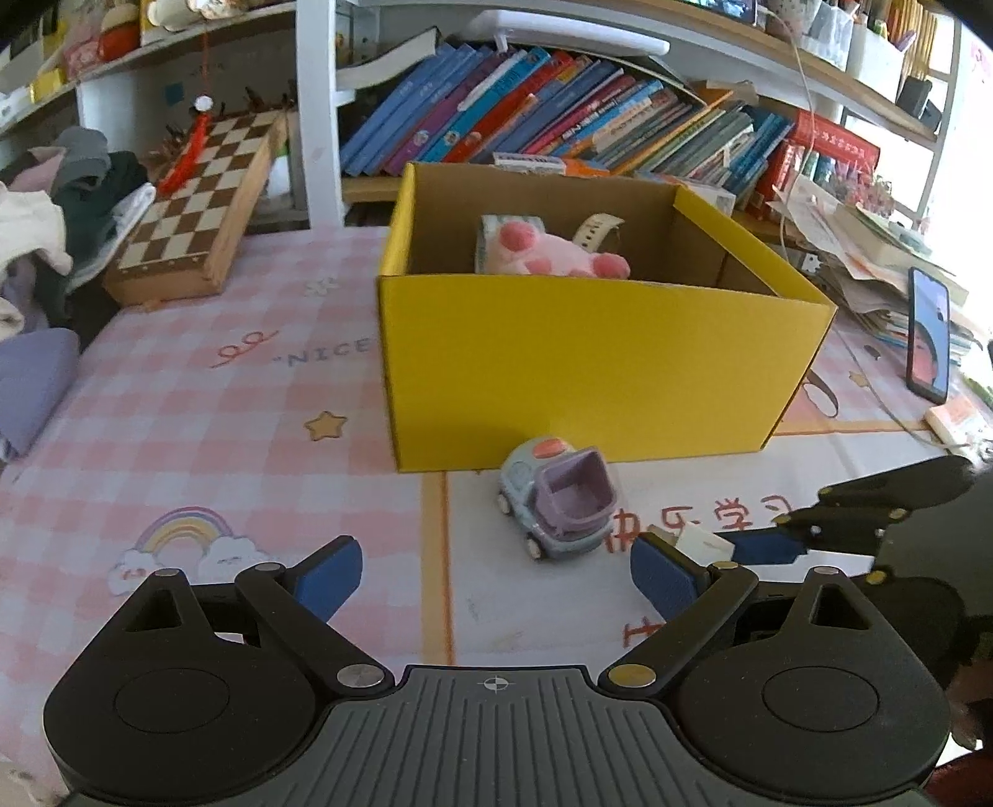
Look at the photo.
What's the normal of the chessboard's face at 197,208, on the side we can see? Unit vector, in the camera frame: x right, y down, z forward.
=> x=0.09, y=-0.38, z=-0.92
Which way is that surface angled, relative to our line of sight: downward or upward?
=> Upward
